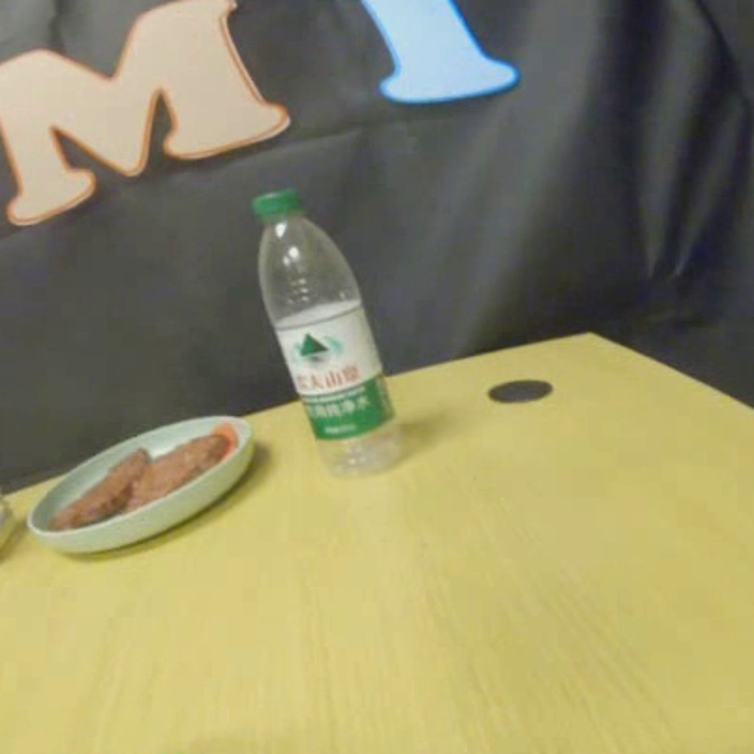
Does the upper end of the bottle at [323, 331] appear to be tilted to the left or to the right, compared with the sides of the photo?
left
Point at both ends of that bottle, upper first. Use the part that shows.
[275, 192] and [368, 472]
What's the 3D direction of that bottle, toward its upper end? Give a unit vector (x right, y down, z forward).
(-0.25, -0.95, -0.17)
